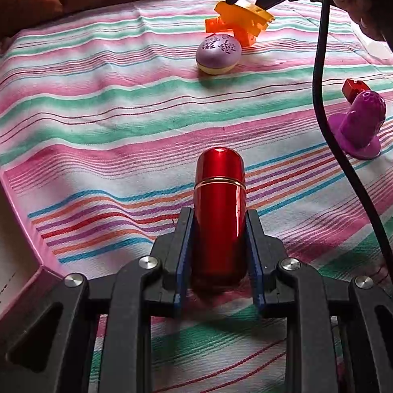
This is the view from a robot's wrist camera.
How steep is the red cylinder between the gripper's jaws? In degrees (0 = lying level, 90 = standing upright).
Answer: 6 deg.
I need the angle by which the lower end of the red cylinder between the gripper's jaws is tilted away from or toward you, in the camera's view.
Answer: Toward by 22 deg.
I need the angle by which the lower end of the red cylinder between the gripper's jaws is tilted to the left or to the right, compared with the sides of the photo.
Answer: Left by 2 deg.
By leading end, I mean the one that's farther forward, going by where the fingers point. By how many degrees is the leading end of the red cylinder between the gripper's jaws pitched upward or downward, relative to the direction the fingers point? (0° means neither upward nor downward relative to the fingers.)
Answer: Up by 39 deg.
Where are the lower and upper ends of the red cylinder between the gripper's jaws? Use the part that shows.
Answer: (218, 291) and (223, 147)
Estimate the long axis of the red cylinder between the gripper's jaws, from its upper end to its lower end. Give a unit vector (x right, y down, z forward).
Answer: [-0.08, 0.90, -0.43]
